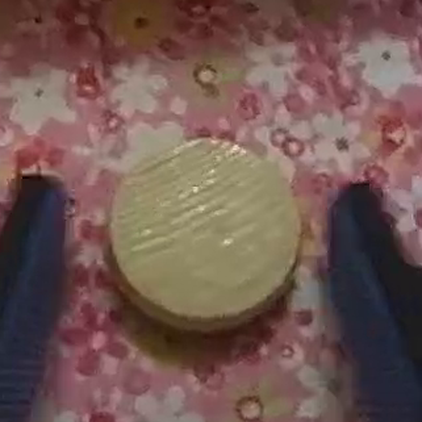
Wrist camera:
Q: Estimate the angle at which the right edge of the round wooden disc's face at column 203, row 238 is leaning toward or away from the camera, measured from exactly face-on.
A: Away from the camera by 1 degree
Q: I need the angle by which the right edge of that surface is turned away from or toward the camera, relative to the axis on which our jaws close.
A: 0 degrees
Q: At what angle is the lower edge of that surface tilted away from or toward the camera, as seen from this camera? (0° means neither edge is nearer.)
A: Toward the camera by 16 degrees
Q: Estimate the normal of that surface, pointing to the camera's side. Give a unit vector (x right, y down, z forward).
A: [0.03, -0.30, -0.95]
